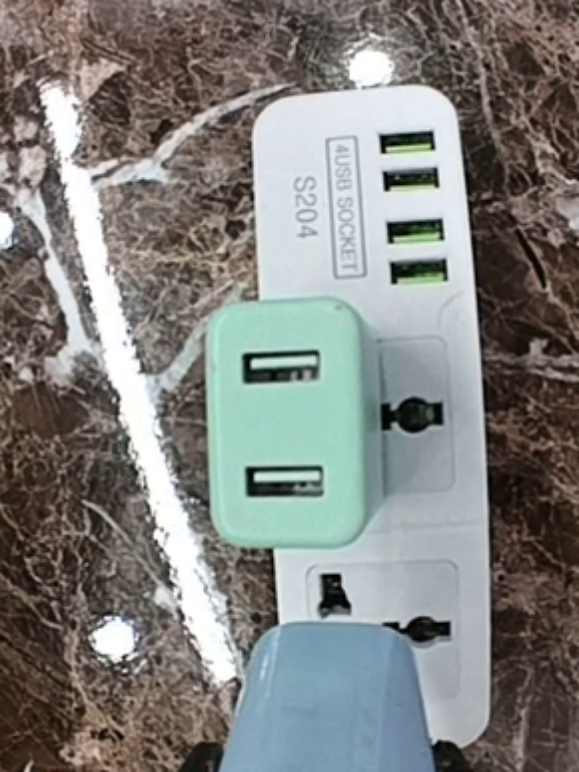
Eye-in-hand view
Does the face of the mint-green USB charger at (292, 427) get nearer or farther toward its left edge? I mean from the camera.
farther
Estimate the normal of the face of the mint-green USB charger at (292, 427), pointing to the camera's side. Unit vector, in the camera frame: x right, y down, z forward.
x=-0.19, y=-0.04, z=-0.98
